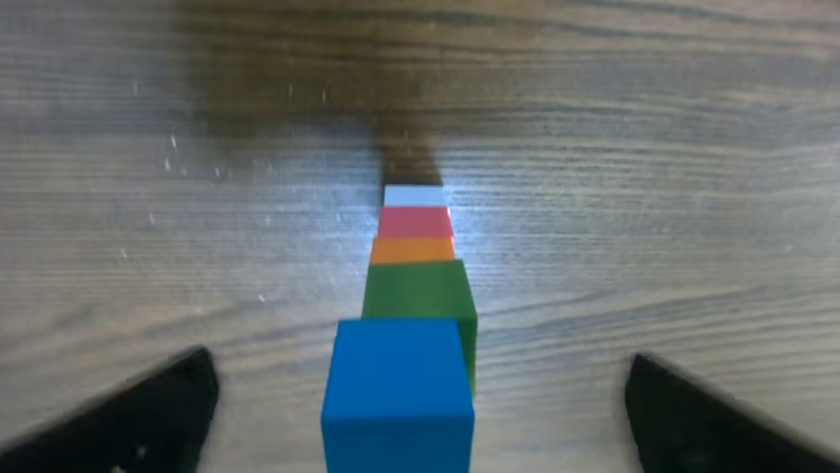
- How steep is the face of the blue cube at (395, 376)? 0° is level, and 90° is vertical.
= 88 degrees
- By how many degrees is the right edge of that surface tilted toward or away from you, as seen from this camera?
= 2 degrees toward
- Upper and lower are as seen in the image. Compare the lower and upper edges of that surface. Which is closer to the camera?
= lower
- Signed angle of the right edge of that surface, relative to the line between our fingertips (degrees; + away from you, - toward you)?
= -1
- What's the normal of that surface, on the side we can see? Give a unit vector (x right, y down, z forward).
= x=0.01, y=-0.89, z=-0.46
